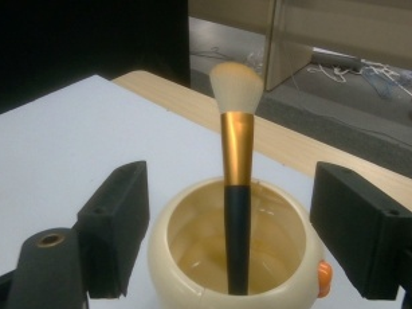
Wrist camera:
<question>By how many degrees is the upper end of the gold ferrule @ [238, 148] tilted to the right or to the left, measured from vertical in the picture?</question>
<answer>Right by 1 degree</answer>
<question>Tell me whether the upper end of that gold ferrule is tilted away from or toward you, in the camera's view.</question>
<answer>Away</answer>
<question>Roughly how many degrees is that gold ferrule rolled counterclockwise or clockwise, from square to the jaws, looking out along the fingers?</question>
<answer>CW by 2 degrees</answer>
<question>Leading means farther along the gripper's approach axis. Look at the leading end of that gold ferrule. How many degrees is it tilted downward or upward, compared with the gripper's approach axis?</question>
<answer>Up by 66 degrees</answer>
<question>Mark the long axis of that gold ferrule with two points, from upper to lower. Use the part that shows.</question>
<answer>[238, 112] and [237, 184]</answer>
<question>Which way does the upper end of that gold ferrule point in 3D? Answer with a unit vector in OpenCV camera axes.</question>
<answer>x=0.03, y=-0.99, z=0.12</answer>
